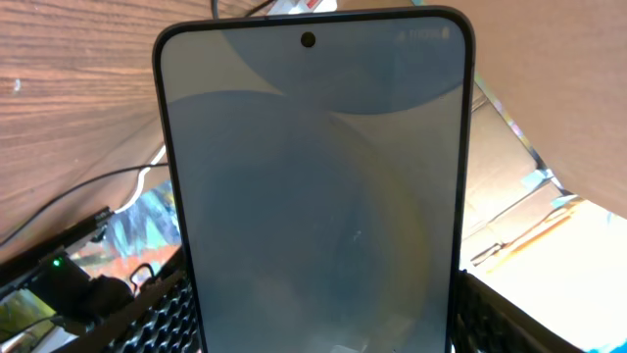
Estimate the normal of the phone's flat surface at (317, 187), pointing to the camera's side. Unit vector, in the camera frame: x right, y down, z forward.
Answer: (-0.06, 0.28, -0.96)
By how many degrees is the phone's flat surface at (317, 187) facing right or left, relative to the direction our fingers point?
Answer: 3 deg left
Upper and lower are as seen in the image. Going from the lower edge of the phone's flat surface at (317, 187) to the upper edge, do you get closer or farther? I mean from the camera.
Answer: Closer
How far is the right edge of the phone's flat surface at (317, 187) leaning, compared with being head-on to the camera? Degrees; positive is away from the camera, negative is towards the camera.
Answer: -3
